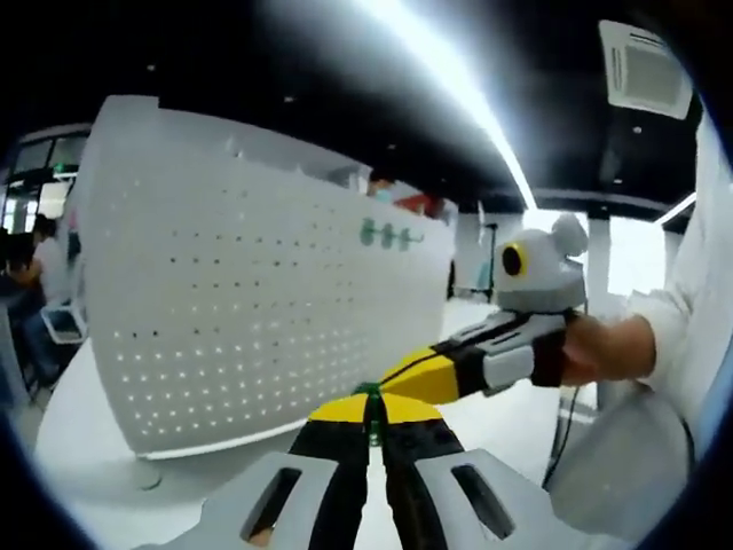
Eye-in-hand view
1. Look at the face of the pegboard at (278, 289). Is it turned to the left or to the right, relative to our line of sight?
to the right
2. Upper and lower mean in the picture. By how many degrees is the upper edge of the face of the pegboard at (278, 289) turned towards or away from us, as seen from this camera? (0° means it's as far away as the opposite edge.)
towards us by 10°
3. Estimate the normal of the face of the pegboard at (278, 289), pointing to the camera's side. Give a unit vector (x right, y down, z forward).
[0.71, 0.11, -0.69]
